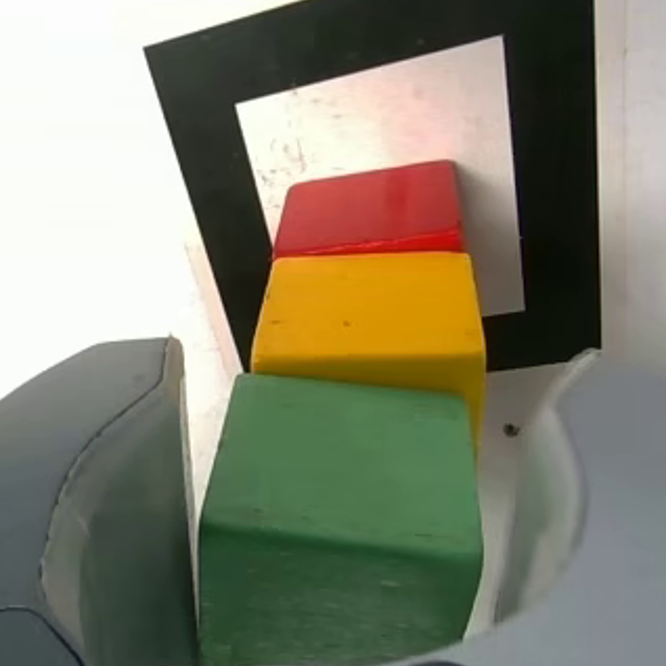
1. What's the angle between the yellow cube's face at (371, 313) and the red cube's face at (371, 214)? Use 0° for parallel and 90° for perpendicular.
4°
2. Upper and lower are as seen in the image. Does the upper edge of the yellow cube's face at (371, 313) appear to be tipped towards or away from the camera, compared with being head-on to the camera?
away from the camera
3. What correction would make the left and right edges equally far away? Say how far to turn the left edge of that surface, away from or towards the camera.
turn it towards the camera by 4°
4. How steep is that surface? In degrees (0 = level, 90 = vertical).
89°
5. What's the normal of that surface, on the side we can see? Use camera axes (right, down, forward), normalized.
(-0.06, -0.84, -0.53)
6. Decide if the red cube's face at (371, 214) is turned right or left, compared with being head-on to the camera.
left
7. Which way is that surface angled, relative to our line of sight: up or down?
up
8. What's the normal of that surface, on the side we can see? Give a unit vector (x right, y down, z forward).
(-0.13, -0.83, -0.54)
